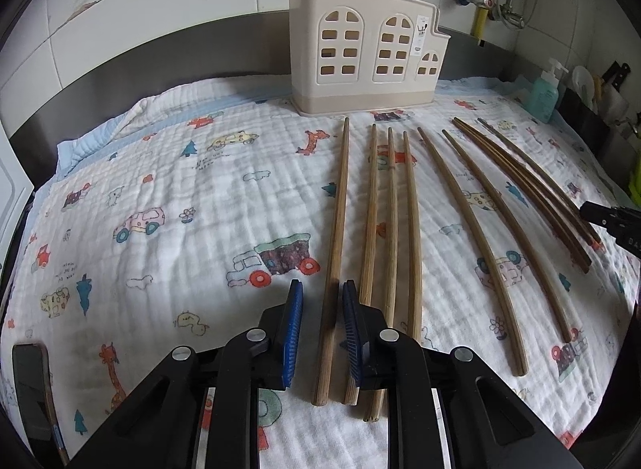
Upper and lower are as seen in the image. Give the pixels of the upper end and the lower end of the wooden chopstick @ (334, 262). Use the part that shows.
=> (348, 117) and (317, 405)
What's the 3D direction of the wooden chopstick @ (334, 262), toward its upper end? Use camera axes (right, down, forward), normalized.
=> [0.12, -0.81, 0.57]
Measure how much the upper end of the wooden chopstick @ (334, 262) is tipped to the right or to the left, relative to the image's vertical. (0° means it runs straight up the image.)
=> 6° right.
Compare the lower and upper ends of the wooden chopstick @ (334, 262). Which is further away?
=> Upper.
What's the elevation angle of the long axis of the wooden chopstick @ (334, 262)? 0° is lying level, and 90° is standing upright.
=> 1°.
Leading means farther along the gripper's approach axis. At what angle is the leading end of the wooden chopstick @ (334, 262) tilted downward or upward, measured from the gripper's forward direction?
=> 38° up.
